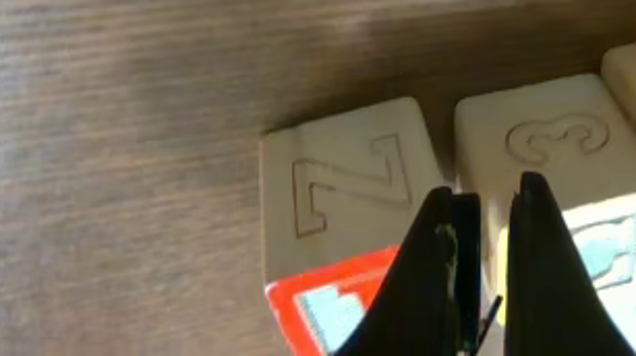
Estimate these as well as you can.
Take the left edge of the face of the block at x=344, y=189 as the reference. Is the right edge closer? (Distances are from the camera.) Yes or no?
Yes
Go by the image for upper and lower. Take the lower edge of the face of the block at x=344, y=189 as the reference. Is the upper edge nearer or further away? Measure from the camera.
Further away
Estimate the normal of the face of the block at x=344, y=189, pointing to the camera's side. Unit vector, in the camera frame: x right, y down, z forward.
x=-0.23, y=-0.55, z=-0.81
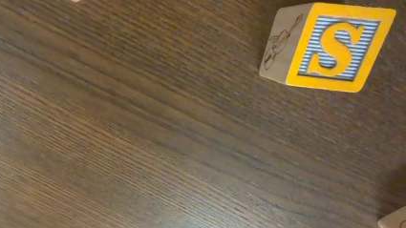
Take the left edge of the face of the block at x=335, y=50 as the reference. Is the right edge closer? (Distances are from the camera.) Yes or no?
No
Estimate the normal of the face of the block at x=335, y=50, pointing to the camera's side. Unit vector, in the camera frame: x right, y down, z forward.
x=0.19, y=0.26, z=-0.95
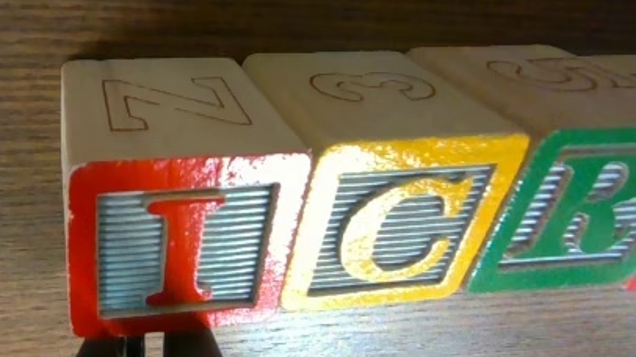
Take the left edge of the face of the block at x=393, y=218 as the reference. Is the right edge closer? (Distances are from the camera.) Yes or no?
No
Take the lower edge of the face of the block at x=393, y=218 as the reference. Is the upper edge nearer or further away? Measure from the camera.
Nearer
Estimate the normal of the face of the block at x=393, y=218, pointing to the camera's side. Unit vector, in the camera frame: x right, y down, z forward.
x=0.40, y=0.54, z=-0.74
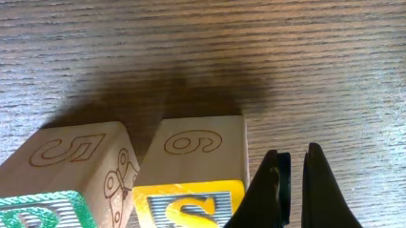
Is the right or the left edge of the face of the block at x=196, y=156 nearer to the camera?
The right edge
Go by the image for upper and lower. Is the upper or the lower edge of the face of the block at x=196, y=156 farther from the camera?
The upper edge
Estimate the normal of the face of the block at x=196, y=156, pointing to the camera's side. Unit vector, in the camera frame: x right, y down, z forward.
x=-0.15, y=-0.81, z=-0.56
